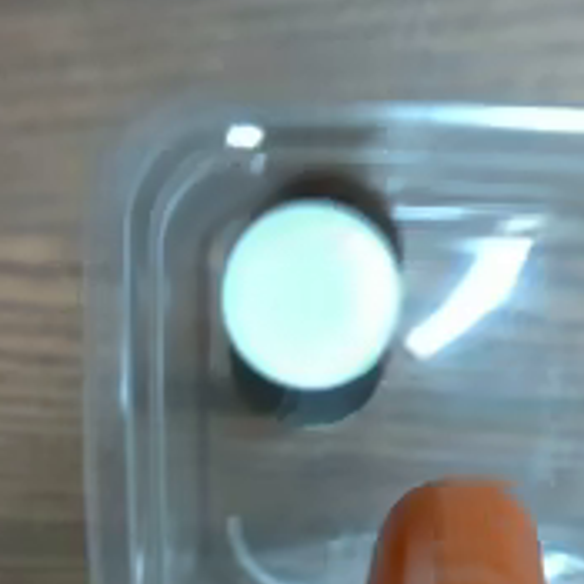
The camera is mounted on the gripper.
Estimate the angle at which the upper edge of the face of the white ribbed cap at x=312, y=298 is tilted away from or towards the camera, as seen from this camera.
1° towards the camera
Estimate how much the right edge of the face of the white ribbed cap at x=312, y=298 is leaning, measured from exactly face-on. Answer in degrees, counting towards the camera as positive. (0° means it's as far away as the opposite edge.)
5
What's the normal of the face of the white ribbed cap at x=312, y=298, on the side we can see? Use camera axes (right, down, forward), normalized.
(-0.10, 0.01, -0.99)
